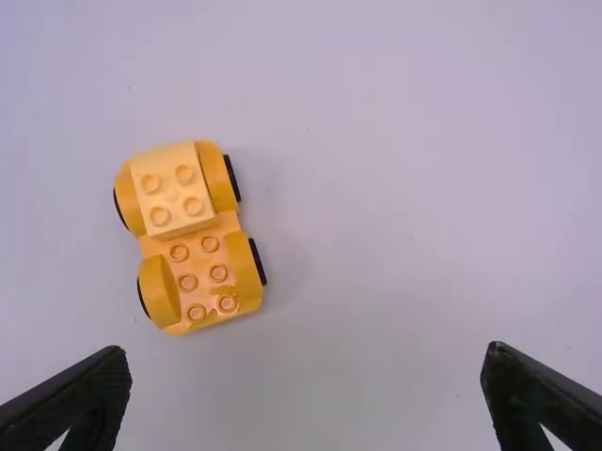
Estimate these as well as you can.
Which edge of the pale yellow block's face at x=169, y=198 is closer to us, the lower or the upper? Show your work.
Normal (right, down, forward): (0.14, -0.09, -0.99)
Result: Lower
